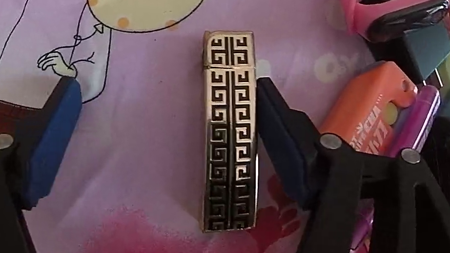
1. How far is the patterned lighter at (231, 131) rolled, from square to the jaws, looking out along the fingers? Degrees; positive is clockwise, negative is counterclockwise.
2
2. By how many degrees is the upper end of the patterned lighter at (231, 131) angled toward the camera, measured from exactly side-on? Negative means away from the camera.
-1
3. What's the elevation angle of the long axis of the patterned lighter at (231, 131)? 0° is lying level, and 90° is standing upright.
0 degrees
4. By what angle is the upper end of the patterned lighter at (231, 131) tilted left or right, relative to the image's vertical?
0 degrees
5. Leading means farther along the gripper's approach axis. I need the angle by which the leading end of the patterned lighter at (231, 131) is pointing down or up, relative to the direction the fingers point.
Up by 50 degrees
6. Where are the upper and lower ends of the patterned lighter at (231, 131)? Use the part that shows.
(227, 30) and (229, 231)
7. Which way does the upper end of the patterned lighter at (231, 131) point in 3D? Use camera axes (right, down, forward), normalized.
x=-0.02, y=-1.00, z=0.03
